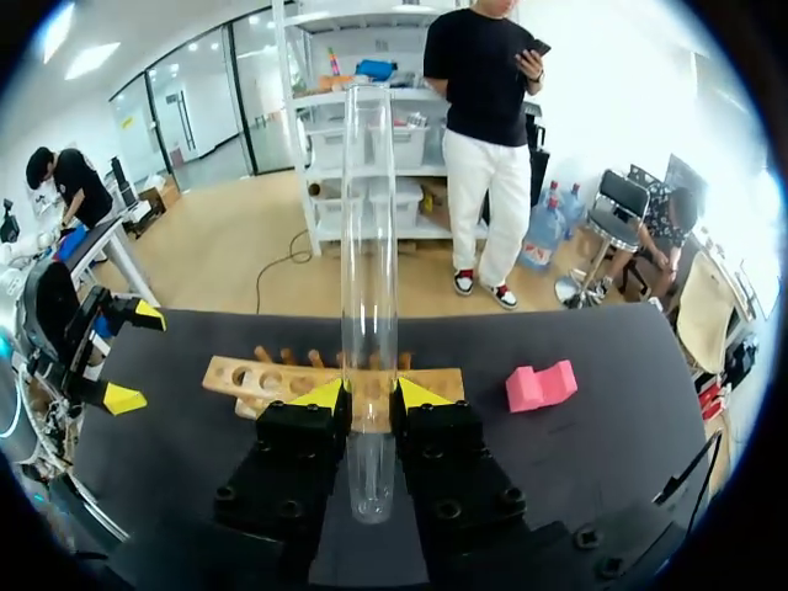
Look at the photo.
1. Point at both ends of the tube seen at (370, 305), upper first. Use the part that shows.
(369, 85) and (375, 523)
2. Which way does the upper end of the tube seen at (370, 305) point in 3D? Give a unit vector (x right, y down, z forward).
x=-0.02, y=-1.00, z=0.04
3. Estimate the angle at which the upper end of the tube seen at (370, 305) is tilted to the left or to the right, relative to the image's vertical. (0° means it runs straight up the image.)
1 degree to the left.
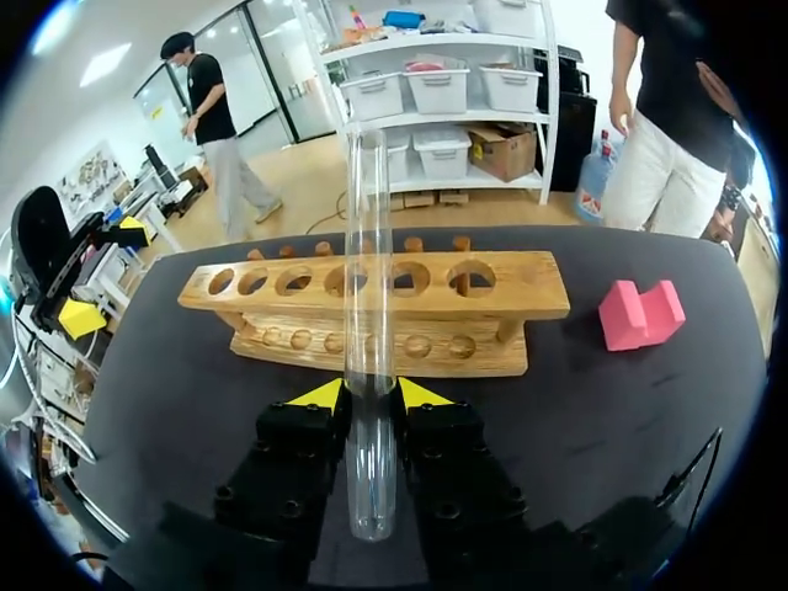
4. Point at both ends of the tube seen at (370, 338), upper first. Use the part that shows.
(370, 131) and (375, 541)
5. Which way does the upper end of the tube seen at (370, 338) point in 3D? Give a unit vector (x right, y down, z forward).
x=-0.03, y=-0.98, z=0.19
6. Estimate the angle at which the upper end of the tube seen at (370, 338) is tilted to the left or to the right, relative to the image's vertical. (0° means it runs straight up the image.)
1 degree to the left.
